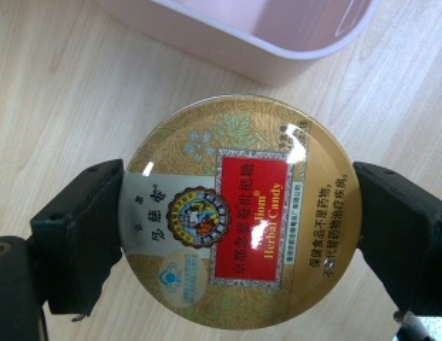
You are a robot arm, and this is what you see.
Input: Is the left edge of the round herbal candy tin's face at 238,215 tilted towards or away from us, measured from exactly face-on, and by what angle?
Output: towards by 3°
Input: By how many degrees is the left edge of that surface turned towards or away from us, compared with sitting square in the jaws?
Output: away by 3°
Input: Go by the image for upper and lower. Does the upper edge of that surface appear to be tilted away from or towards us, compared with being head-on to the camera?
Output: towards
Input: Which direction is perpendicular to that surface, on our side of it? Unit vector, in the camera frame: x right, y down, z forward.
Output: (0.00, 0.15, -0.99)
